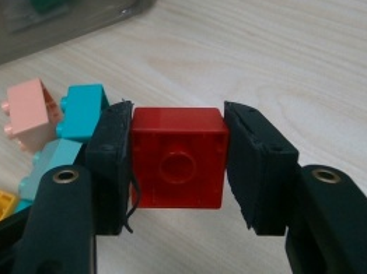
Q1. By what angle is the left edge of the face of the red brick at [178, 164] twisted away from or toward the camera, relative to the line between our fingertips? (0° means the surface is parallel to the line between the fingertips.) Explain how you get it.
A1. Normal (right, down, forward): [0.07, 0.38, -0.92]
Line between the fingertips: [0.99, 0.00, 0.11]
Result: Away from the camera by 2 degrees

